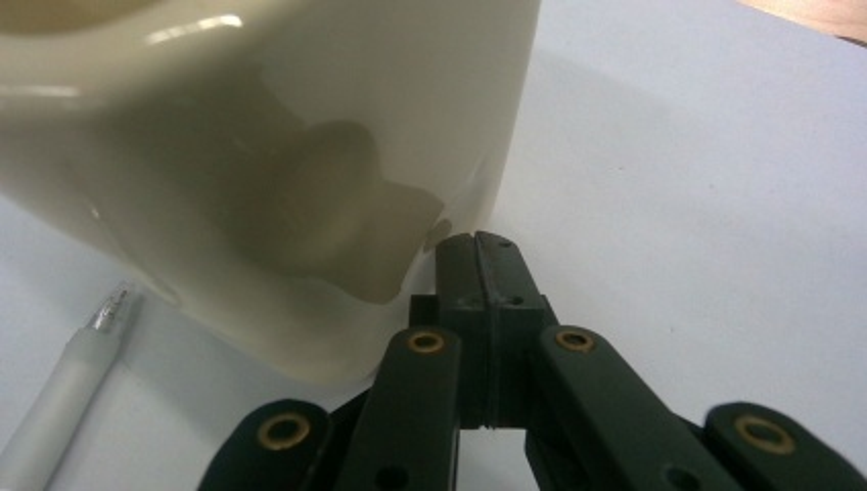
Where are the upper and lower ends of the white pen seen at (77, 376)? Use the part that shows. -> (127, 284) and (13, 490)
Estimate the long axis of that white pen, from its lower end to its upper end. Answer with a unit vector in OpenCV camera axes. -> (0.21, -0.89, 0.42)
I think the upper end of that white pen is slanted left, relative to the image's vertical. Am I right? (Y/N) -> N
